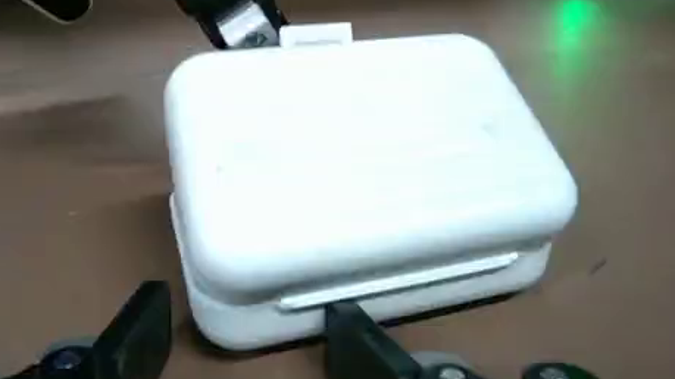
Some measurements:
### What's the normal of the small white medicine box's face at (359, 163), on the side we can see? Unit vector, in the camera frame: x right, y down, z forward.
(0.19, -0.50, -0.85)

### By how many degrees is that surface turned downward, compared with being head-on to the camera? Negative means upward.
-33

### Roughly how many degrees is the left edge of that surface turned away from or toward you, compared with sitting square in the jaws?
7° toward

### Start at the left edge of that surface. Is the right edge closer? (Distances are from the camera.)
no

